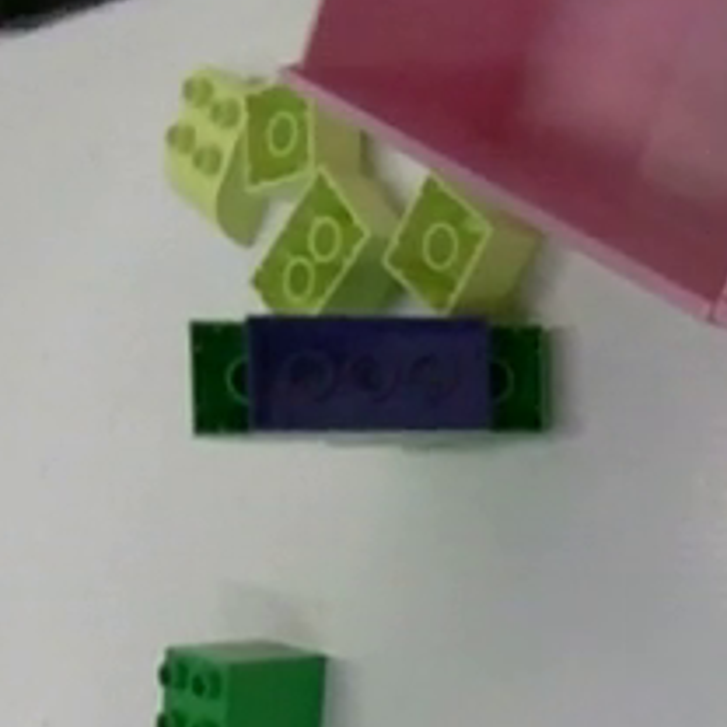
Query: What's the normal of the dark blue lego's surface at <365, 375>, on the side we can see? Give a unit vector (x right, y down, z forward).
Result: x=-0.07, y=-0.11, z=-0.99
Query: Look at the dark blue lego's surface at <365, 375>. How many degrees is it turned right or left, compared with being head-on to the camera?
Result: 4° left.
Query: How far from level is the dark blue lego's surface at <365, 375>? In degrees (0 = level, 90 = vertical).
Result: 44°.
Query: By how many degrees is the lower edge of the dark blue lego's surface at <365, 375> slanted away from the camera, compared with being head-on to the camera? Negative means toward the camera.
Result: -6
